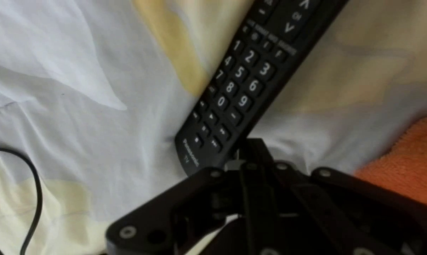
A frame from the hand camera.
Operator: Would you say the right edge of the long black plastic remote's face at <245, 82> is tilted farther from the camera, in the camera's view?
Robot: No
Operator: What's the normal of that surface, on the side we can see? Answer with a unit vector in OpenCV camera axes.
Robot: x=-0.71, y=-0.06, z=-0.70
